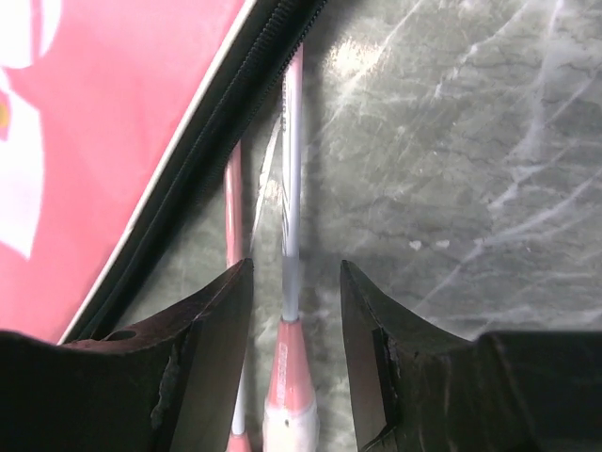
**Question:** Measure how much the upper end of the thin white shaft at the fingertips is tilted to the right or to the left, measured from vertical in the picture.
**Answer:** right by 1 degree

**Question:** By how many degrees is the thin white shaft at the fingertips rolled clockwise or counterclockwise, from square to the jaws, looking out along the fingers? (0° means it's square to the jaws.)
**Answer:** CW by 2 degrees

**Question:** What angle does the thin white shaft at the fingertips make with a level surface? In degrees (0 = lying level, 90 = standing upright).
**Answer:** 3 degrees

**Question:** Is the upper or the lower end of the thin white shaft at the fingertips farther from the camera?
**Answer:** lower

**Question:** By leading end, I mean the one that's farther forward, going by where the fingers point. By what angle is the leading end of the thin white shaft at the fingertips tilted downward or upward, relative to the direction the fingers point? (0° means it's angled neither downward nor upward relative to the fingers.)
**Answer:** up by 57 degrees

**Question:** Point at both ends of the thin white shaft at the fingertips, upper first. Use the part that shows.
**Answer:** <293, 46> and <291, 321>

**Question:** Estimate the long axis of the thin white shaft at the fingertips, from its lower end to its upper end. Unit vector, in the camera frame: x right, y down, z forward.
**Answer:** x=0.02, y=-0.95, z=-0.30

